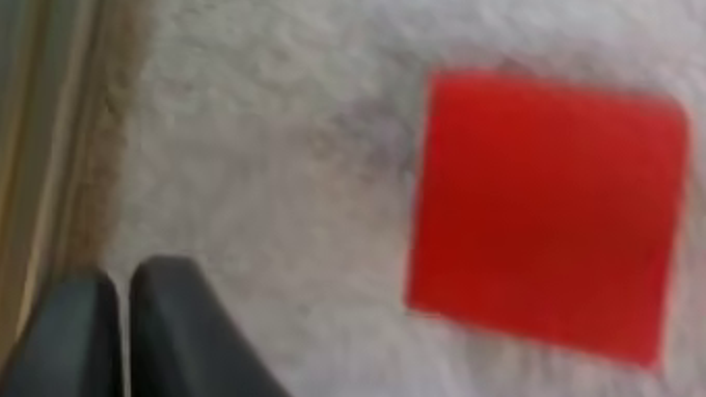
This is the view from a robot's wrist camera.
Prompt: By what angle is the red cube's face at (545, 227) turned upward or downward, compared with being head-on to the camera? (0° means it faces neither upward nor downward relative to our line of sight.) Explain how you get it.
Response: Normal (right, down, forward): (-0.14, 0.12, -0.98)
Result: 8 degrees down.

